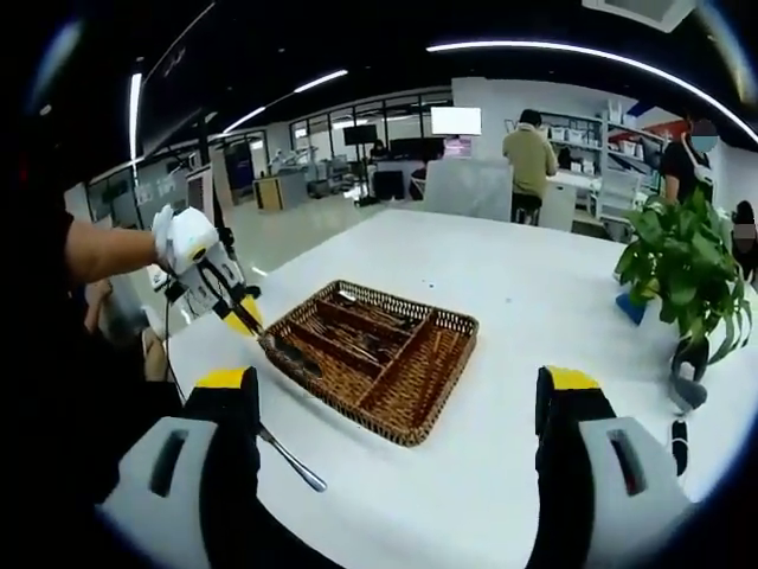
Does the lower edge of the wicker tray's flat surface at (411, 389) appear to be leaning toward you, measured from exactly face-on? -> Yes.
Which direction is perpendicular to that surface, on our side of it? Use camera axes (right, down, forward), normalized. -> (-0.11, -0.83, -0.55)
